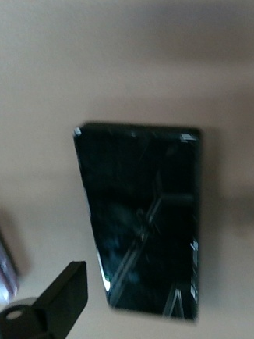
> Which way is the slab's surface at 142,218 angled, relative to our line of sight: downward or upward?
Downward
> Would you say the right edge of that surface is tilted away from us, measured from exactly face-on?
No
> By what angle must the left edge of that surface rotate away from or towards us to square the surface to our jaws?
Turn it 9° towards us
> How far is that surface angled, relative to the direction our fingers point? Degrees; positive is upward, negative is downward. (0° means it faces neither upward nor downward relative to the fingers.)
-23
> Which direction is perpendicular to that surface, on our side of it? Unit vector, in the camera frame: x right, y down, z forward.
(-0.33, 0.51, -0.79)
